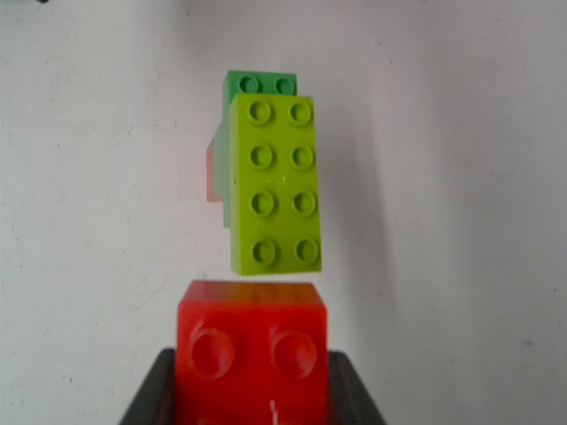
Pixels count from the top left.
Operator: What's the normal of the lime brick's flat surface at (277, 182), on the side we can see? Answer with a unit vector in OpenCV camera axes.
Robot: [0.29, -0.04, -0.96]
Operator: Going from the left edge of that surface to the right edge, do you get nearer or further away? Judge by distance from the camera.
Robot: further away
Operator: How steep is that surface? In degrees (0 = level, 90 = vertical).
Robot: 1°
